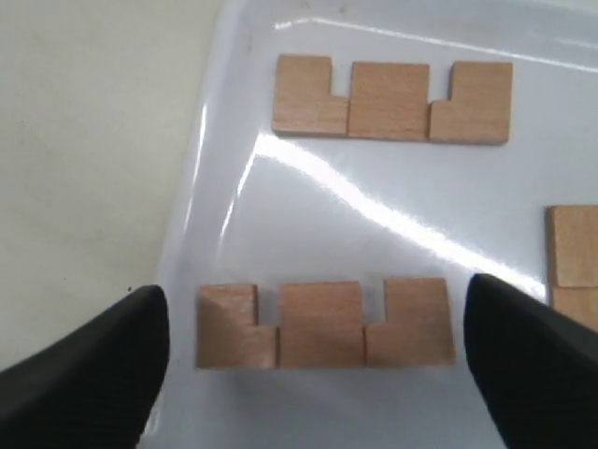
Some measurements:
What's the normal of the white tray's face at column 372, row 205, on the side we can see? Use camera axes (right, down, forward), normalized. [-0.09, -0.01, -1.00]
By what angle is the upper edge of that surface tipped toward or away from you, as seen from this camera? Away by 3 degrees.
